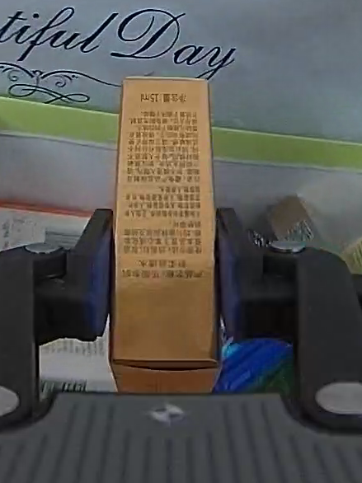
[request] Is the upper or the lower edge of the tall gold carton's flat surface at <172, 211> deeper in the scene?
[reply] The upper edge.
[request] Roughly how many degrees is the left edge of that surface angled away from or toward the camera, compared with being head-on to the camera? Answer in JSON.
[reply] {"direction": "toward", "degrees": 2}
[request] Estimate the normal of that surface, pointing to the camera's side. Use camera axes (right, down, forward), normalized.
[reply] (0.04, -0.40, -0.92)
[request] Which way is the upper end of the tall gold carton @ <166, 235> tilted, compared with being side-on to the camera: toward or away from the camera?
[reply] Away.
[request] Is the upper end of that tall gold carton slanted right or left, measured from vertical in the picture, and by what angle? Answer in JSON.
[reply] {"direction": "none", "degrees": 0}
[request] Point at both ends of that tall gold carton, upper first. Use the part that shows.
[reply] <166, 77> and <165, 393>
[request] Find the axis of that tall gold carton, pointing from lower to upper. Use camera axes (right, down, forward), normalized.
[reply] (-0.01, -0.92, 0.39)
